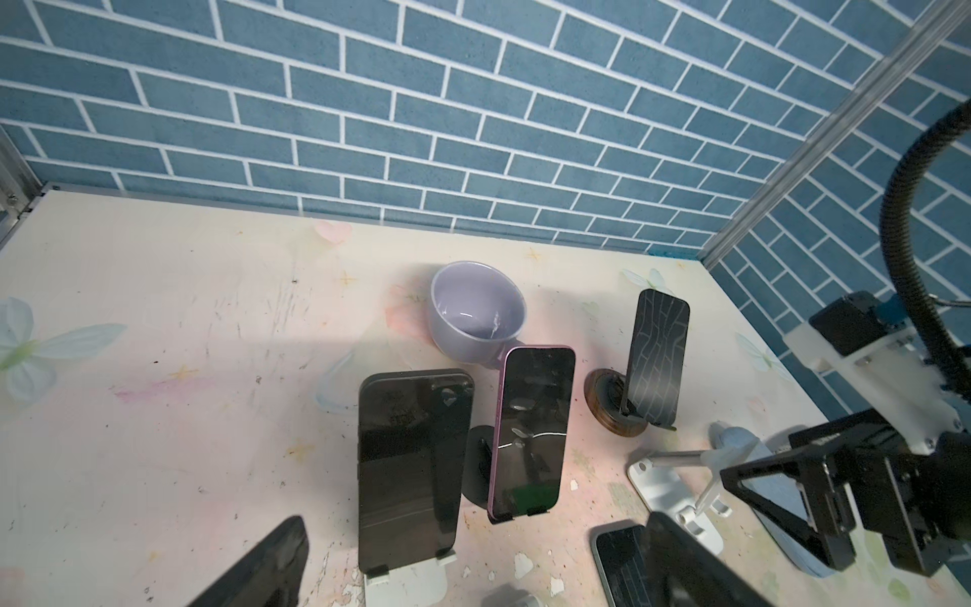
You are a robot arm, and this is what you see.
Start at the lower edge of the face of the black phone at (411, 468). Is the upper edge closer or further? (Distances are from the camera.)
Closer
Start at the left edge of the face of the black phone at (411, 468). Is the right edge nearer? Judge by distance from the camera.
No
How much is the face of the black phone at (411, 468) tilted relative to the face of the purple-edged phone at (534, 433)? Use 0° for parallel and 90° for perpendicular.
10 deg
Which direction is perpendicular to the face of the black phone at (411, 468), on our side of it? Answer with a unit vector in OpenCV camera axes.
x=0.39, y=0.28, z=-0.87
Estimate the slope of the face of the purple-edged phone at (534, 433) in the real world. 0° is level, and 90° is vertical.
48 deg
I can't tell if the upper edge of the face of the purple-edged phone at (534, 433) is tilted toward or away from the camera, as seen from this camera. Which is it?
Toward the camera
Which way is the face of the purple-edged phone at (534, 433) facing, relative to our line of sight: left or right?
Right
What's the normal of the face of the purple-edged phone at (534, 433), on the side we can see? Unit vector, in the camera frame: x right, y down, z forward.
x=0.40, y=0.11, z=-0.91
